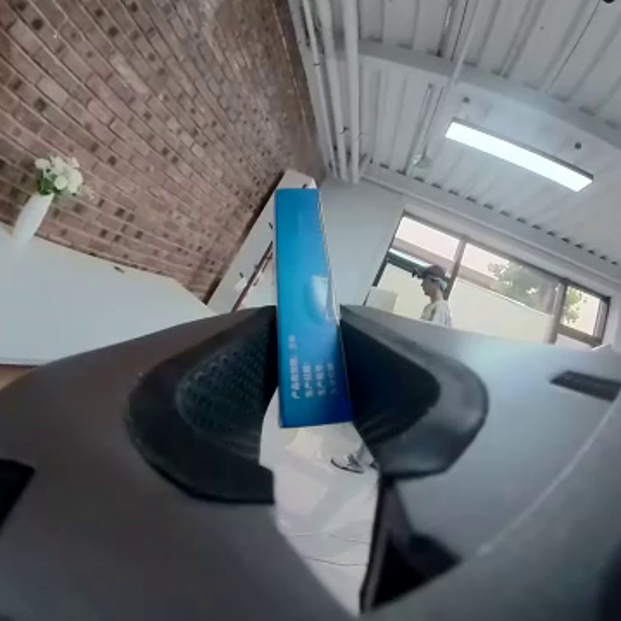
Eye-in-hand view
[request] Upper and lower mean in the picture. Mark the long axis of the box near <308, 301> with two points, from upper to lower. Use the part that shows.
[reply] <300, 188> and <318, 426>
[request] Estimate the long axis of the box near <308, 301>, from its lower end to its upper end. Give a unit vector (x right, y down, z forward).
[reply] (-0.07, -0.99, 0.14)
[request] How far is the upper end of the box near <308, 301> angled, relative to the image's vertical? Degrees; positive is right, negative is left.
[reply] -4
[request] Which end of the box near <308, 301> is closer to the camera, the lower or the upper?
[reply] Lower.
